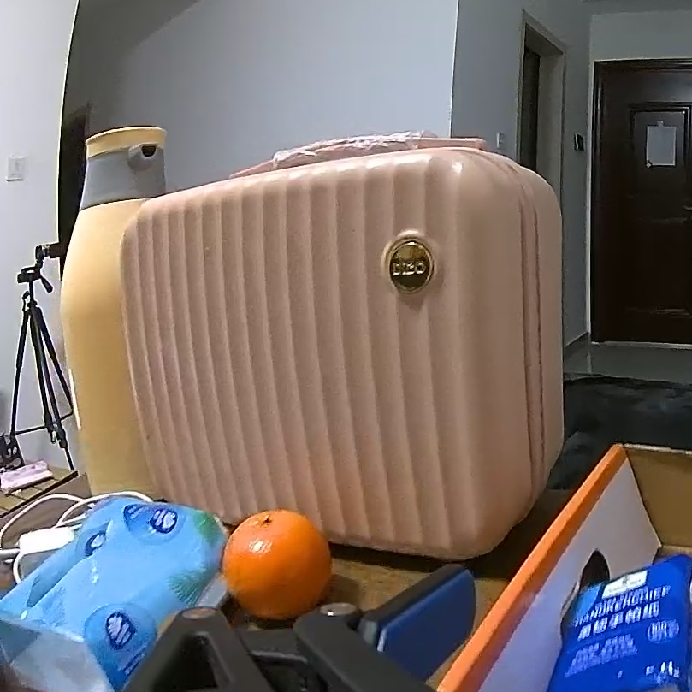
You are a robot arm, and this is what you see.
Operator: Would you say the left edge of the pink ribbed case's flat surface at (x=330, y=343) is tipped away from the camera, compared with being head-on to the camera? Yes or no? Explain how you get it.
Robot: Normal (right, down, forward): (-0.53, 0.20, -0.82)
Result: yes
